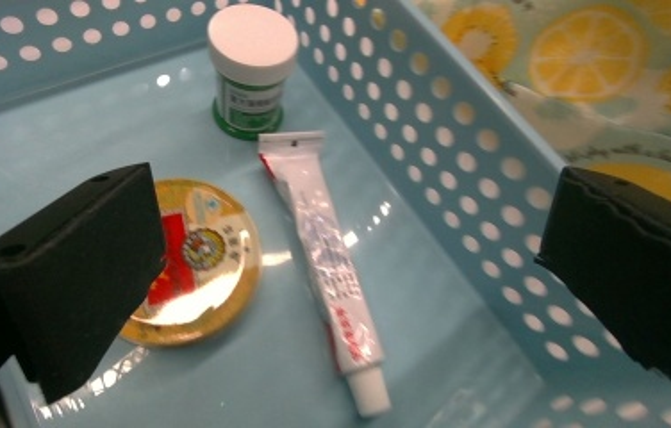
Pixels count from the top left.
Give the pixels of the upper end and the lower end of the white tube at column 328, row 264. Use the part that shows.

column 280, row 128 and column 381, row 413

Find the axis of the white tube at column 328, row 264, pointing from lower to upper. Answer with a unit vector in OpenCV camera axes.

x=-0.33, y=-0.86, z=0.39

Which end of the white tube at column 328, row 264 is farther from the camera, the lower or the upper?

The upper end

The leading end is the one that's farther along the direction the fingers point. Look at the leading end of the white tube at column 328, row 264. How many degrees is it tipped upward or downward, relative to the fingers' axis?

Upward by 47°

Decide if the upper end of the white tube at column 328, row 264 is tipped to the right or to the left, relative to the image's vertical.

To the left

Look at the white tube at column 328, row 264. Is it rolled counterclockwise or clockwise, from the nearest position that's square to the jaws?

Counterclockwise

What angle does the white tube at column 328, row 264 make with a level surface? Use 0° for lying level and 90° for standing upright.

3°

